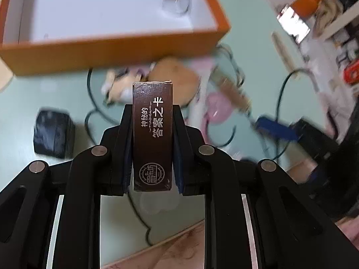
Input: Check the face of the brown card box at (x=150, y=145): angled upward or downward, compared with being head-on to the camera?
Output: downward
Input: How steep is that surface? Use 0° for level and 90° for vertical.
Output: 23 degrees
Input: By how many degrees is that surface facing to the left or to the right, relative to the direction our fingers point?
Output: to the left by 2 degrees
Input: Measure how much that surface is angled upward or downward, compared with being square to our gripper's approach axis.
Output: upward by 26 degrees
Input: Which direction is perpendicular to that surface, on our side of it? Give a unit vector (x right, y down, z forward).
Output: x=0.12, y=0.17, z=-0.98
